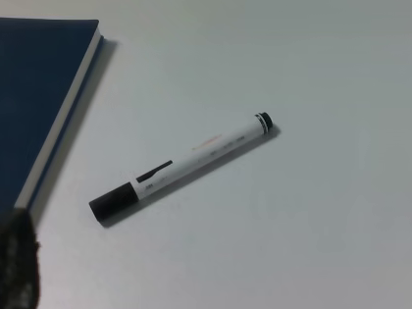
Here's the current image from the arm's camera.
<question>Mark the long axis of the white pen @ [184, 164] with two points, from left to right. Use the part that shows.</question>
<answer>[93, 212] and [270, 119]</answer>
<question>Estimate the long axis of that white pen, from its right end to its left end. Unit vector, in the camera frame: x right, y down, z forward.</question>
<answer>[-0.88, 0.46, -0.16]</answer>
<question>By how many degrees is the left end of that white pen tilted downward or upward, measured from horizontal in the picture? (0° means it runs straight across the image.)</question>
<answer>28 degrees down</answer>
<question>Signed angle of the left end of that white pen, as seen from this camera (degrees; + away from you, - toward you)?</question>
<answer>-7</answer>
